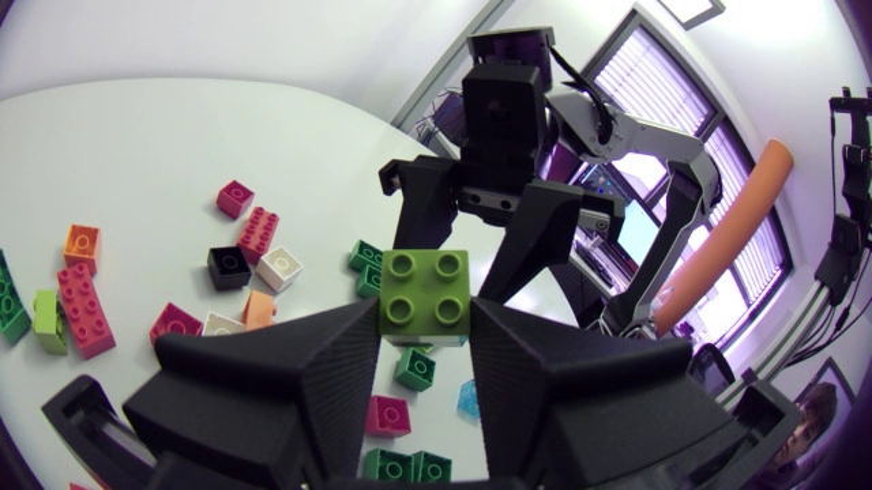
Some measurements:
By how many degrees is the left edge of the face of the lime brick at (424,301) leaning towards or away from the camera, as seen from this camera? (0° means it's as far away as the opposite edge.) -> away by 3 degrees
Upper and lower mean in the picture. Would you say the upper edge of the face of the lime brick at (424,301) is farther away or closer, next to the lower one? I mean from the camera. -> farther away
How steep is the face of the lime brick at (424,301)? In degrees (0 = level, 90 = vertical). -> 45 degrees
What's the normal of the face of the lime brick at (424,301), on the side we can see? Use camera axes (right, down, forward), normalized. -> x=-0.01, y=-0.49, z=-0.87
